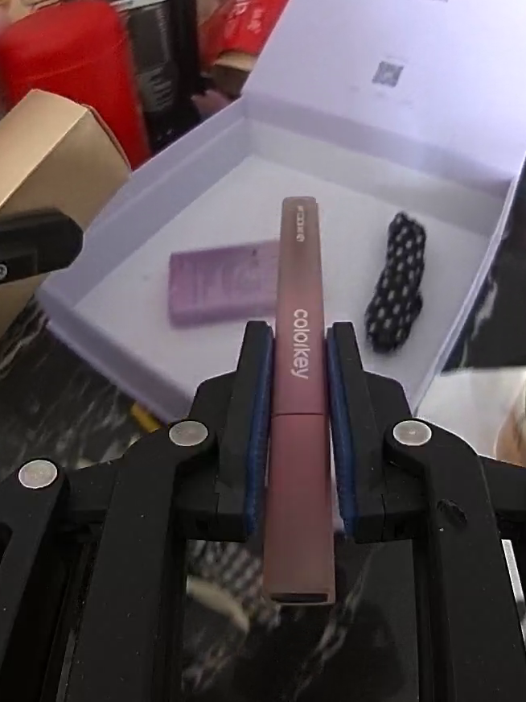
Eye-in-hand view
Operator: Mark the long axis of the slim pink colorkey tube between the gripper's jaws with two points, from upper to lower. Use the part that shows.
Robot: (x=299, y=196) and (x=299, y=605)
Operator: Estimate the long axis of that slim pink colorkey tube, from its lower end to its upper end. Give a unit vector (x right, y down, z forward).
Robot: (0.06, -0.73, 0.68)
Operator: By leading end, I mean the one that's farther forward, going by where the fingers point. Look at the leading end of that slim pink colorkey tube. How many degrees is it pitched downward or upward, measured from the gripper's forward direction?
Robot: Upward by 15 degrees
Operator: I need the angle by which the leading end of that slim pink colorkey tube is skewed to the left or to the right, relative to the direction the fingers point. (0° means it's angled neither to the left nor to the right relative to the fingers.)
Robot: 0 degrees
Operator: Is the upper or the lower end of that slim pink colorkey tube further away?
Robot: The upper end
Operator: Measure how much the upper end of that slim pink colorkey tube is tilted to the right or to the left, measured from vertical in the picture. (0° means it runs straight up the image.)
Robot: 0 degrees
